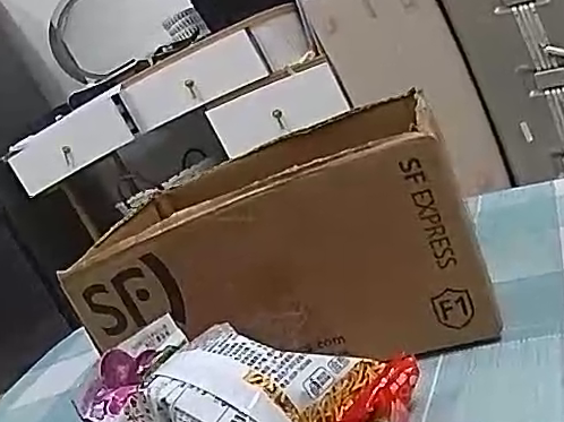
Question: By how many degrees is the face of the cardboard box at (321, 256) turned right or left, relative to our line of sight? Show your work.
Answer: Normal (right, down, forward): x=-0.22, y=0.27, z=-0.94
Result: 11 deg left.

